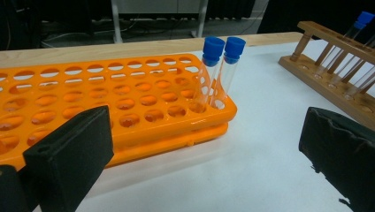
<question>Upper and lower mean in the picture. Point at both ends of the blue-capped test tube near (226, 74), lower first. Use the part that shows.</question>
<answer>(215, 107) and (238, 37)</answer>
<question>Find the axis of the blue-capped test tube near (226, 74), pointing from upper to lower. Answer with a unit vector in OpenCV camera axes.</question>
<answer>[-0.14, 0.74, 0.66]</answer>
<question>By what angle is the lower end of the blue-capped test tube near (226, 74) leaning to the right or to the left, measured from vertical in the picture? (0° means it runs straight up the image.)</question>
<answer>left by 18 deg</answer>
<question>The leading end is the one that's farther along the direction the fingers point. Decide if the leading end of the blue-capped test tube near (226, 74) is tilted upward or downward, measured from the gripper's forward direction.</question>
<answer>down</answer>
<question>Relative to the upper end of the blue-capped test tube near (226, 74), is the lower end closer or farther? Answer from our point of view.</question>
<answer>farther</answer>
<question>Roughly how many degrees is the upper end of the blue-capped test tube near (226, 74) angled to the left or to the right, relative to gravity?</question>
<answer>0 deg</answer>
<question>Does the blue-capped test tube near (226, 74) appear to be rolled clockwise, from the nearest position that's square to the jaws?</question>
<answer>yes</answer>
